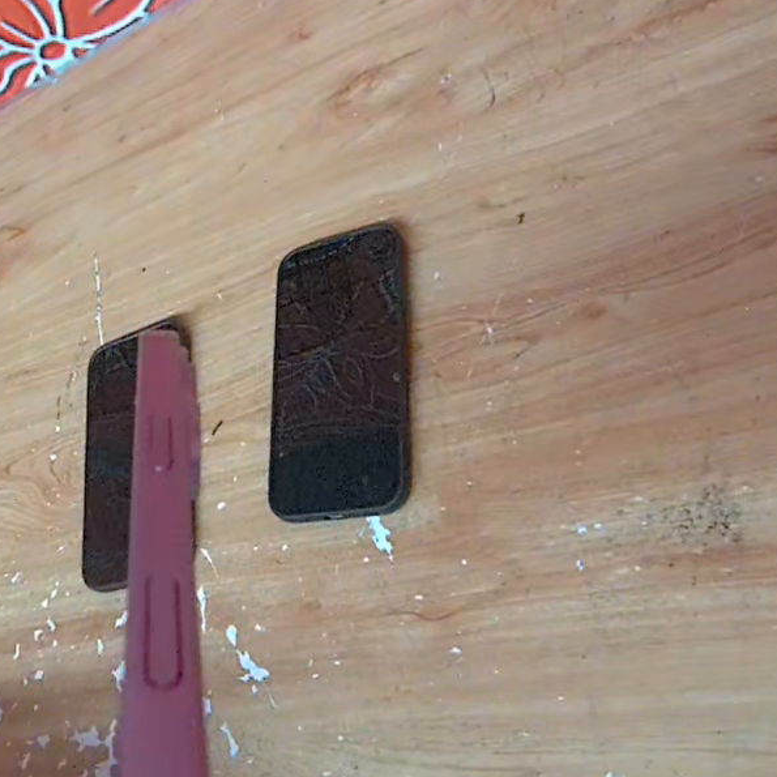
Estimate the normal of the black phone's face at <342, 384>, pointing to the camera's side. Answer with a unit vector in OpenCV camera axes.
[-0.40, -0.37, -0.84]

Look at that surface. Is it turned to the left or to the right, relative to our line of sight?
left

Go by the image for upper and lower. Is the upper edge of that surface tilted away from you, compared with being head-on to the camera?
yes

